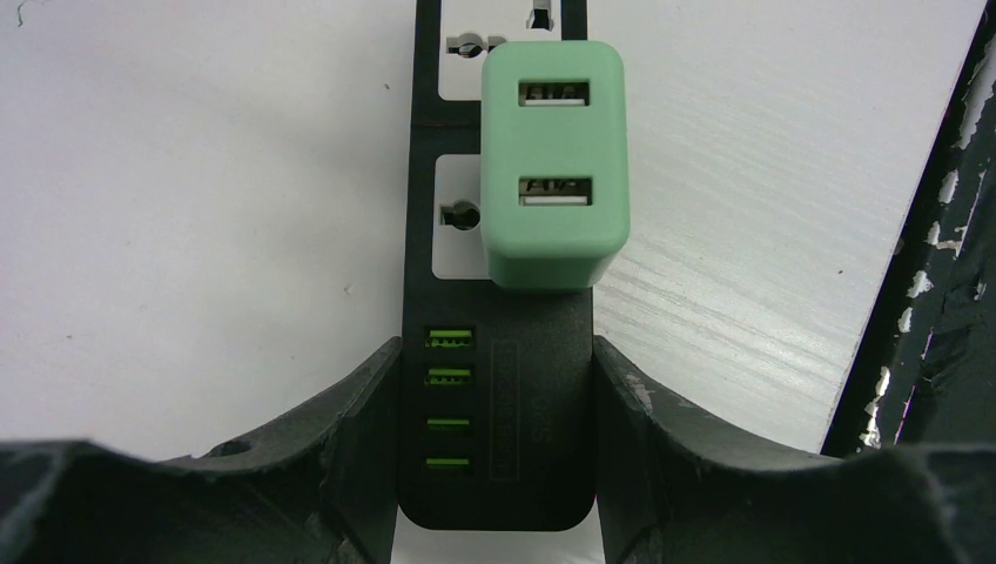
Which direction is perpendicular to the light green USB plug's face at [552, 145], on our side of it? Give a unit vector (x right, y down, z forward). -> [-0.06, -0.16, -0.98]
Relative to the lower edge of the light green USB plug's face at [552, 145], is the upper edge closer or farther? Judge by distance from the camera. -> Farther
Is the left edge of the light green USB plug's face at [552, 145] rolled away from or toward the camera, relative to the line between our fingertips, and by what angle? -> Away from the camera by 2 deg
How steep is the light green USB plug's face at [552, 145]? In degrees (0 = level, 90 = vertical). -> 1 deg
